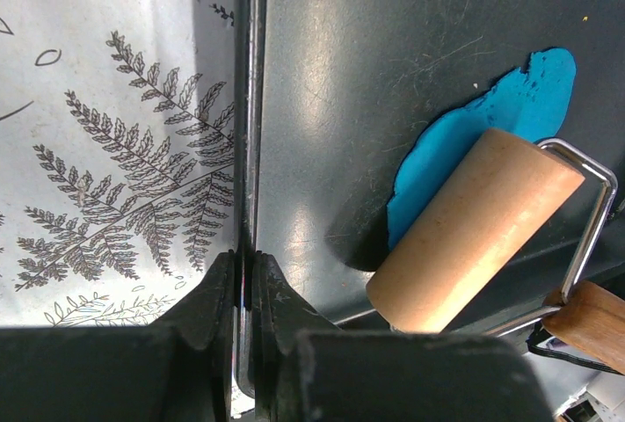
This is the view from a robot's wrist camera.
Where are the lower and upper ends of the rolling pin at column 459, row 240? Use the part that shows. column 387, row 321 and column 542, row 147
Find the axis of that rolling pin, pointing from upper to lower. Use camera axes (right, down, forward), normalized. x=-0.54, y=0.80, z=0.26
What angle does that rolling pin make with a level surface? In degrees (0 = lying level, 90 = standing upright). 1 deg
